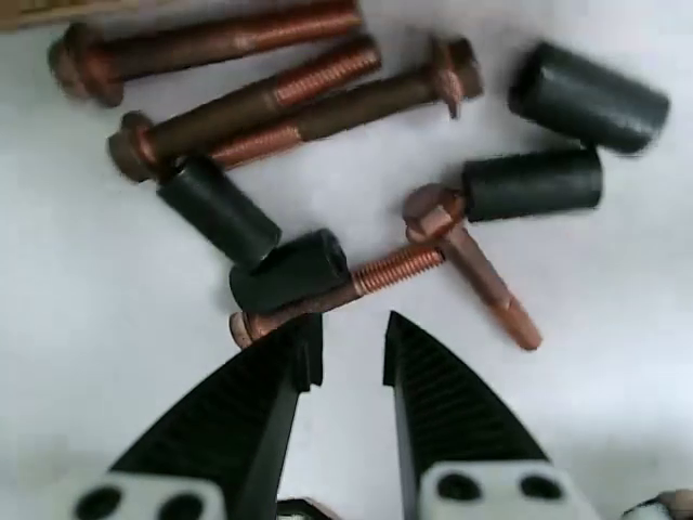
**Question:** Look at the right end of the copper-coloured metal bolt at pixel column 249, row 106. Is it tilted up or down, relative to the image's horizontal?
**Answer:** up

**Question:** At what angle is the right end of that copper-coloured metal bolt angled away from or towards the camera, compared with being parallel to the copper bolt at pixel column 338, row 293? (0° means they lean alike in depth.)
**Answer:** 1° away from the camera

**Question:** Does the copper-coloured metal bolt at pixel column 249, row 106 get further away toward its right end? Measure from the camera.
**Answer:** no

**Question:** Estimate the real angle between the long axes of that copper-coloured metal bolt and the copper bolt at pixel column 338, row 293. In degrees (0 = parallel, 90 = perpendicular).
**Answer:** 4°

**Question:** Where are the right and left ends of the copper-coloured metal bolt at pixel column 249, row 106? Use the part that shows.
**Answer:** column 378, row 51 and column 114, row 162

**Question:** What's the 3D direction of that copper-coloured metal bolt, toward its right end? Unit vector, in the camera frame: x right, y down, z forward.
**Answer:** [0.93, -0.34, -0.14]

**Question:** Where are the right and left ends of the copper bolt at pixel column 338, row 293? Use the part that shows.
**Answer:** column 440, row 249 and column 233, row 338

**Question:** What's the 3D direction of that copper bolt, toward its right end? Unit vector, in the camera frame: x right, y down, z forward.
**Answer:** [0.90, -0.40, -0.18]

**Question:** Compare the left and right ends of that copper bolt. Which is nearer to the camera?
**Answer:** the right end

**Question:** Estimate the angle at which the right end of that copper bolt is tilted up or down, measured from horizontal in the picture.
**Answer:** 23° up

